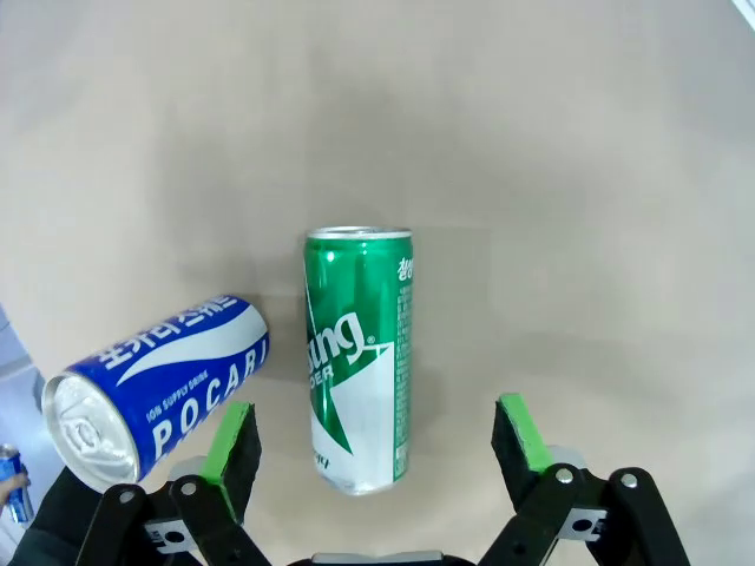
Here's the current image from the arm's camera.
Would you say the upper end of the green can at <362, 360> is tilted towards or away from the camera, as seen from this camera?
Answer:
towards
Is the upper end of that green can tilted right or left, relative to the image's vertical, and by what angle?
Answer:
1 degree right
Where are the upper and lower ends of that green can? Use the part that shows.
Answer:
<365, 226> and <360, 494>
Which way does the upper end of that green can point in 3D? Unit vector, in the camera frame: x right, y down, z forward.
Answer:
(0.03, -0.98, -0.20)
